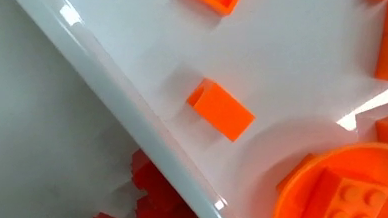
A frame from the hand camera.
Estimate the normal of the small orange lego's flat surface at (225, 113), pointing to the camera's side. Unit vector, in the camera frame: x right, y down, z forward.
[0.09, 0.11, -0.99]
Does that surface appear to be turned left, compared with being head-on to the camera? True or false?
False.
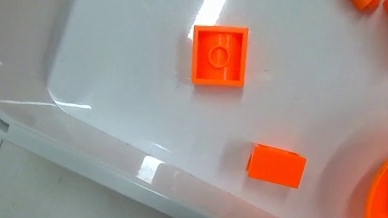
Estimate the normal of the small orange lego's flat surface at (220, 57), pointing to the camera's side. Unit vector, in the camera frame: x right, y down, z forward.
[-0.03, 0.01, -1.00]
